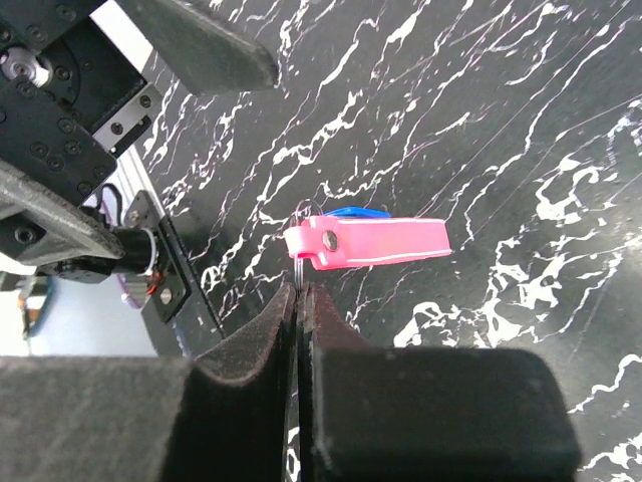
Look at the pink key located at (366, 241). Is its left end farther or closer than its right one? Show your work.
Ends: left (285, 244); right (450, 238)
Axis, right to left (right, down, forward): [-0.75, 0.02, -0.66]
Result: closer

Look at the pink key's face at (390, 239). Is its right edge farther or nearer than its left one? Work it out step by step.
Normal (right, down, forward): [0.60, -0.21, -0.77]
Result: farther

